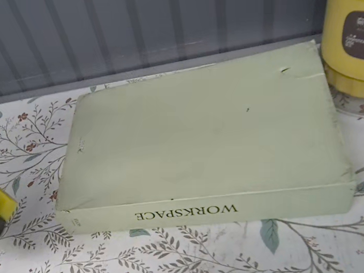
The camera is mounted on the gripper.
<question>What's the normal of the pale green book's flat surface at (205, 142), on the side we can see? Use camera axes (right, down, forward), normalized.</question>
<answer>[-0.17, -0.68, -0.71]</answer>
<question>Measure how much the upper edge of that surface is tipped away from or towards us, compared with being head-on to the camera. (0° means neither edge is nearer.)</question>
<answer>Away by 43°.</answer>
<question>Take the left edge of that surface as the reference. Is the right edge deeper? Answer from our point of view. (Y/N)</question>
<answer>N</answer>
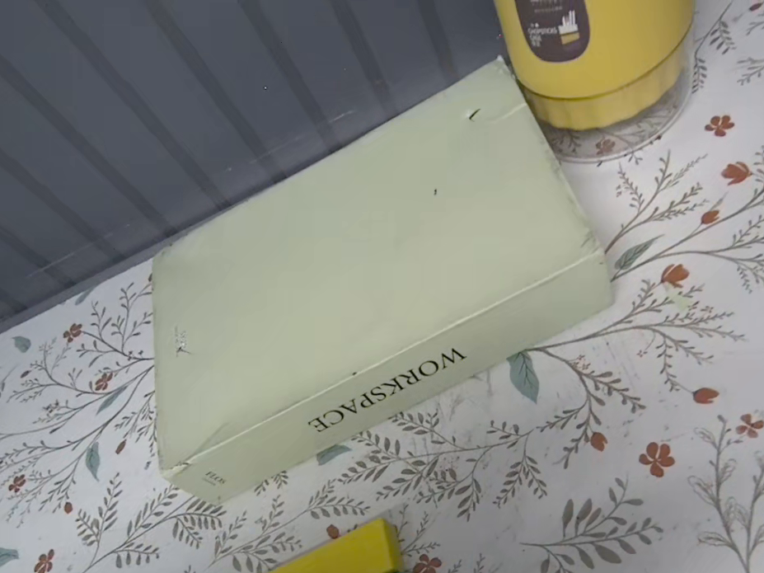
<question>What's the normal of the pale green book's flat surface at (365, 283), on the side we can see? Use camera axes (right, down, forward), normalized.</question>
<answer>[-0.46, -0.61, -0.64]</answer>
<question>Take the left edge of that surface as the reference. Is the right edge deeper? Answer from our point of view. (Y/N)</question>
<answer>N</answer>
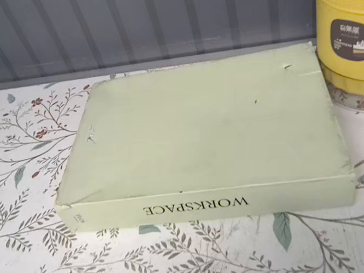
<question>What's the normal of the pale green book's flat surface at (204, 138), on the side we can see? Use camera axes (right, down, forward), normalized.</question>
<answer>[-0.24, -0.67, -0.70]</answer>
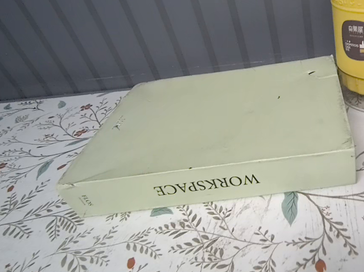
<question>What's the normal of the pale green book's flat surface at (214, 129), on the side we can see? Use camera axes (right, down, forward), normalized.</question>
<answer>[-0.35, -0.78, -0.51]</answer>
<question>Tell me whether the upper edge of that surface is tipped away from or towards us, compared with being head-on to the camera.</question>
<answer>Away.</answer>
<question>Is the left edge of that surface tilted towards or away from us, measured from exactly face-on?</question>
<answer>Away.</answer>
